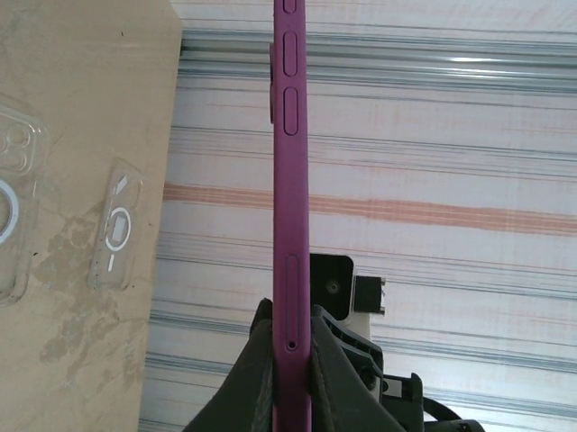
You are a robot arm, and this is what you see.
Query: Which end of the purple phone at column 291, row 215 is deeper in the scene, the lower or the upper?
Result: Upper.
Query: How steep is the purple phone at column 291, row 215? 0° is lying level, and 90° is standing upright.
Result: 7°.
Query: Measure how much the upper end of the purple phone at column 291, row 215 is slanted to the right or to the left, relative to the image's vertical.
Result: Left by 1°.
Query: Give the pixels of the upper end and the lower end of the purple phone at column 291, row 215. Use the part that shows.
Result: column 287, row 0 and column 294, row 431
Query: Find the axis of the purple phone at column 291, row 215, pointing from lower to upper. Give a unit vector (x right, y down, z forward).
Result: (-0.01, -0.99, 0.14)
